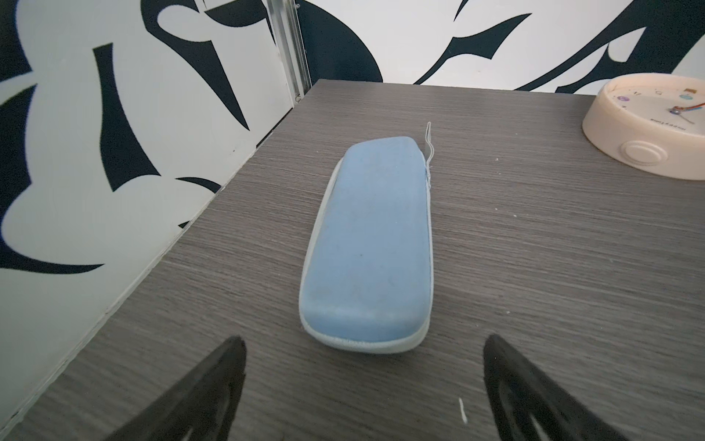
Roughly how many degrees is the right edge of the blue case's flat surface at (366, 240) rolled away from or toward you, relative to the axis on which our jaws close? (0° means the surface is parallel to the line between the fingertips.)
Toward me by 6°

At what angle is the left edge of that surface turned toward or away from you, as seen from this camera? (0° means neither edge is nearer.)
Away from me by 4°

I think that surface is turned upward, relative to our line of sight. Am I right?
Yes

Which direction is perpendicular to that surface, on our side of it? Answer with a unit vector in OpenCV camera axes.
x=-0.10, y=-0.66, z=-0.75

